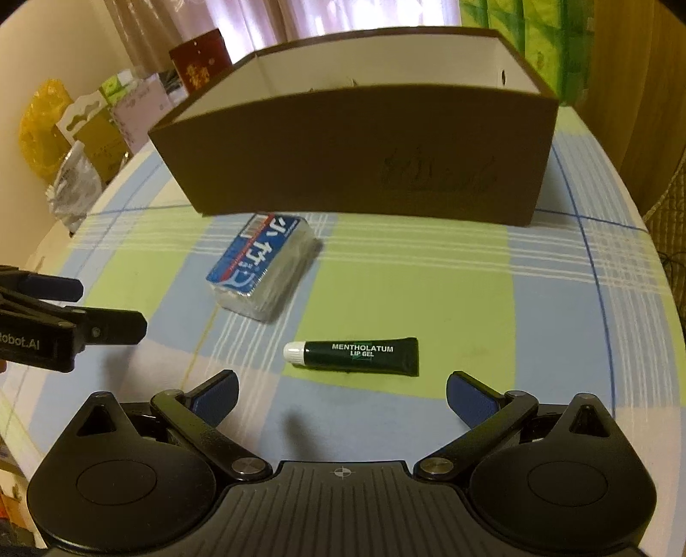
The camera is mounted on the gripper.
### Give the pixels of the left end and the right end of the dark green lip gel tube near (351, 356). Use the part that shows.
(283, 354) and (419, 356)

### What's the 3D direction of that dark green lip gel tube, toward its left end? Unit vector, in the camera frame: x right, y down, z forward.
[-0.99, 0.01, 0.11]

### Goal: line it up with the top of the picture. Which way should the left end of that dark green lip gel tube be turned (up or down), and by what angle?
turn it 1 degree down

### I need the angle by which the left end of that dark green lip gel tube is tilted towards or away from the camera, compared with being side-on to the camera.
5 degrees away from the camera

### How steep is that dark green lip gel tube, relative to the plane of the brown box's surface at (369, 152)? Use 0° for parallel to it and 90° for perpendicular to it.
11 degrees

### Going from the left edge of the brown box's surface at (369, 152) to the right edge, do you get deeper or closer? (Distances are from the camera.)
closer

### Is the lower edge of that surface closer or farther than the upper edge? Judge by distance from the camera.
farther

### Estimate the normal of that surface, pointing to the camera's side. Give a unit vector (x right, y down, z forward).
[-0.24, 0.82, -0.53]

